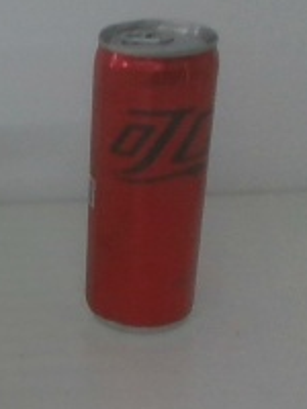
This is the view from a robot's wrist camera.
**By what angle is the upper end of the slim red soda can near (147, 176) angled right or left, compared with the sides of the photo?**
right by 4°

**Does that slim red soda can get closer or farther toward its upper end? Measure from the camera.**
closer

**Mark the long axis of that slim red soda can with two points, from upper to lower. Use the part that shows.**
(158, 19) and (136, 328)

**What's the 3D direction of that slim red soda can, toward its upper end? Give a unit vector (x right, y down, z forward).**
(0.06, -0.88, -0.47)

